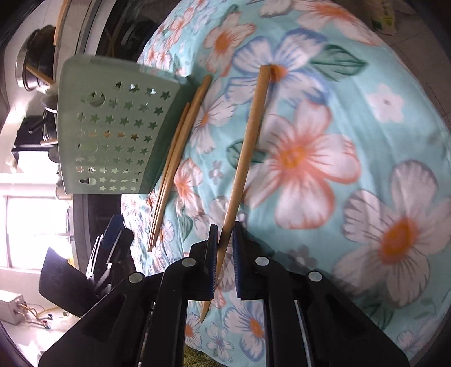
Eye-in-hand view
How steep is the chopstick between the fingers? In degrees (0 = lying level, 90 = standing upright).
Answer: 3°
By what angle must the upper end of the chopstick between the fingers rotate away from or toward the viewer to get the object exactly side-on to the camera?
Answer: turn it 16° away from the viewer
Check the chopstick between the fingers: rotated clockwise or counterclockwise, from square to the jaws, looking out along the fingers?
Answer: clockwise
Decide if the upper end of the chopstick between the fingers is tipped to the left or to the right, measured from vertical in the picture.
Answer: to the right
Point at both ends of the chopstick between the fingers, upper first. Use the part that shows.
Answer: (266,65) and (214,275)
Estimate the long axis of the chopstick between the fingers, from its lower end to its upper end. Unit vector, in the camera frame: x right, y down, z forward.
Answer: x=0.22, y=-0.94, z=-0.27
